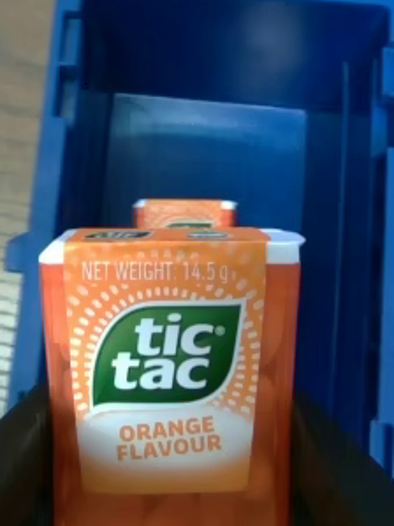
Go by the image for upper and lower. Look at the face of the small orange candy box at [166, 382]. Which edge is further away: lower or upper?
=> Lower
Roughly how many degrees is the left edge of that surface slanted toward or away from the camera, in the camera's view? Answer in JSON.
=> {"direction": "toward", "degrees": 2}
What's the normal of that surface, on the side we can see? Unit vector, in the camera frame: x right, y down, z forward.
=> (0.09, 0.20, -0.98)
